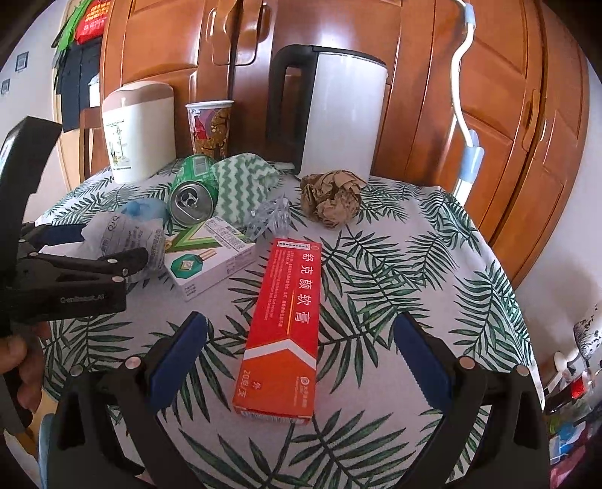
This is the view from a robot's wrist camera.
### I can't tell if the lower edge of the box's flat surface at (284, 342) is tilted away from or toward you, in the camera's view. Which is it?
toward me

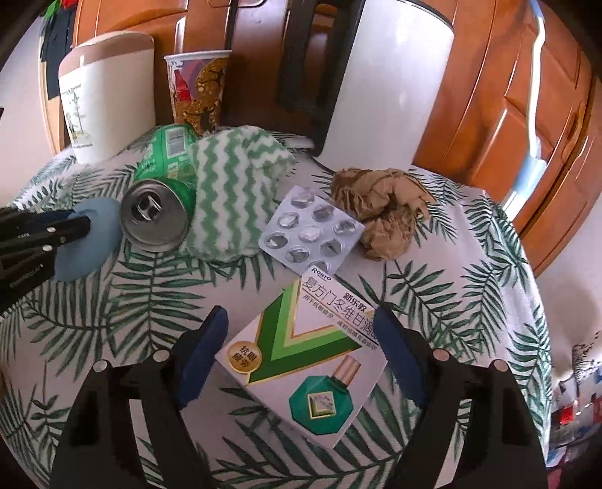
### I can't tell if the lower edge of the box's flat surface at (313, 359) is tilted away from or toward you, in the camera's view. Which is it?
toward me

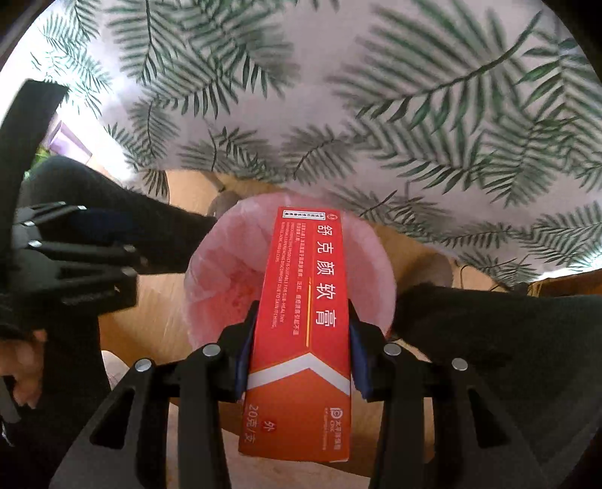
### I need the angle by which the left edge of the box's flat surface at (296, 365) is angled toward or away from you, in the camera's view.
toward me by 2 degrees

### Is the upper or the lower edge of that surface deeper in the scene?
the upper edge

